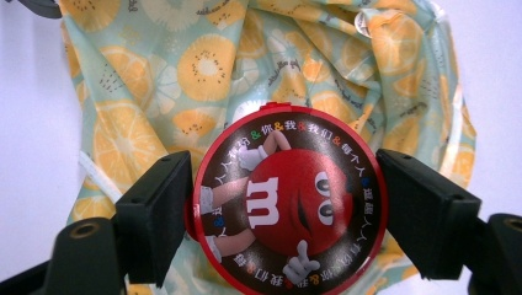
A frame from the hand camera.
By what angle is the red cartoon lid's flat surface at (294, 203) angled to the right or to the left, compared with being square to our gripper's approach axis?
3° to the right.
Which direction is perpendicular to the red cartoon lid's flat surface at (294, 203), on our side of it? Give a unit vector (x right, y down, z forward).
x=0.05, y=-0.05, z=-1.00
